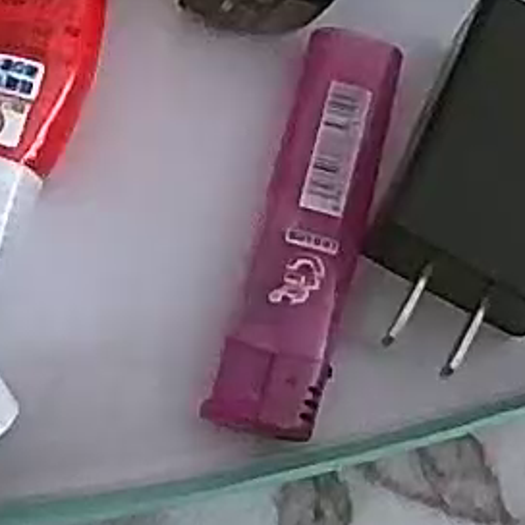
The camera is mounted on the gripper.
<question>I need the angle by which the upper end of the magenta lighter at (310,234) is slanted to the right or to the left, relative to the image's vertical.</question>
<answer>15 degrees right.</answer>
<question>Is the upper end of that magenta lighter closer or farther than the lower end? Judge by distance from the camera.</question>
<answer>Farther.</answer>
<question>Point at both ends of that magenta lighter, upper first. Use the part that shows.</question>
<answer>(362,33) and (252,433)</answer>
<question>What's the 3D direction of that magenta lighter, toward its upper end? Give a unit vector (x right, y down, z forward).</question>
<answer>[0.26, -0.93, 0.26]</answer>
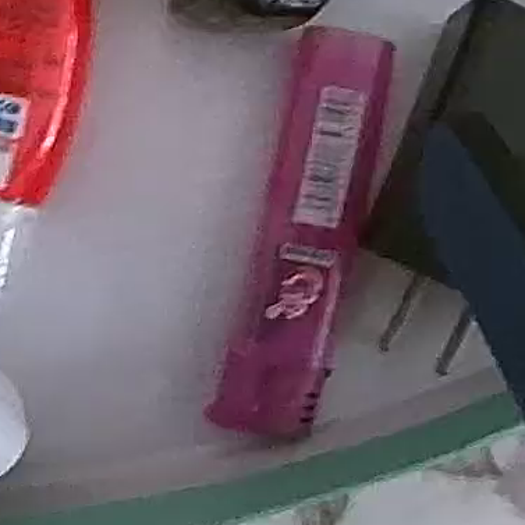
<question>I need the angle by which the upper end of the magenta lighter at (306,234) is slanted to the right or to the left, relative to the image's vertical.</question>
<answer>14 degrees right.</answer>
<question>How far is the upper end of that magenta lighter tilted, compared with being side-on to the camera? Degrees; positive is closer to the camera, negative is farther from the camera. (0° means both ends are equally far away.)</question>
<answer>0</answer>
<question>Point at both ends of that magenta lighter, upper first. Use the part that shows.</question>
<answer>(350,31) and (253,434)</answer>
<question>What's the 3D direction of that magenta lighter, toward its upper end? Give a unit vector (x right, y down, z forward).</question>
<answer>[0.23, -0.97, -0.05]</answer>
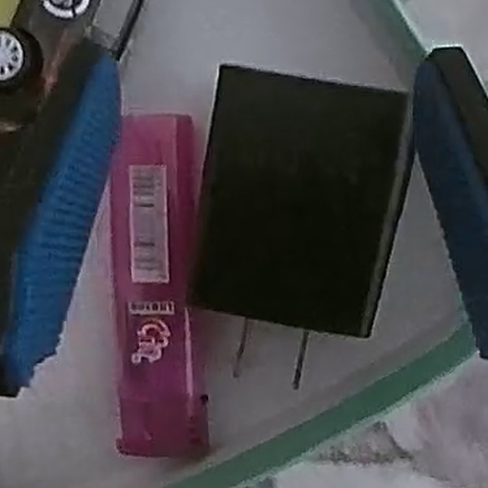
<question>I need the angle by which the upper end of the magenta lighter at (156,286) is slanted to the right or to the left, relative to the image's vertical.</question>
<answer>1 degree left.</answer>
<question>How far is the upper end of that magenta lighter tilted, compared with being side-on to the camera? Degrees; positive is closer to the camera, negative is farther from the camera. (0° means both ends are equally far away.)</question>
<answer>5</answer>
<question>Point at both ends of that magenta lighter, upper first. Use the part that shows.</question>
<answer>(154,113) and (162,456)</answer>
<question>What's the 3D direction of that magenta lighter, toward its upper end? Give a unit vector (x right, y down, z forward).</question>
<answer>[-0.03, -1.00, -0.03]</answer>
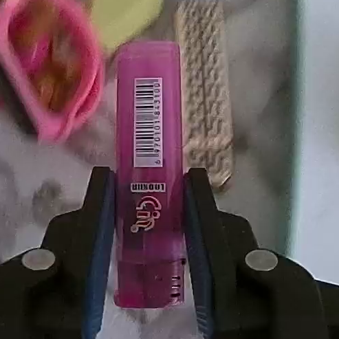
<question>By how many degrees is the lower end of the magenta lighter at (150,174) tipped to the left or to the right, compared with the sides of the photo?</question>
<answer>1 degree right.</answer>
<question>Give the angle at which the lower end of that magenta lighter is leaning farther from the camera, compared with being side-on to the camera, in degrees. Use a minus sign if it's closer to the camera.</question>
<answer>3</answer>
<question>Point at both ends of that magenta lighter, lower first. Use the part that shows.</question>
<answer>(151,307) and (149,40)</answer>
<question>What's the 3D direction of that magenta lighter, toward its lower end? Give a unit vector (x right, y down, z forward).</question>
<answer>[0.01, 1.00, 0.04]</answer>
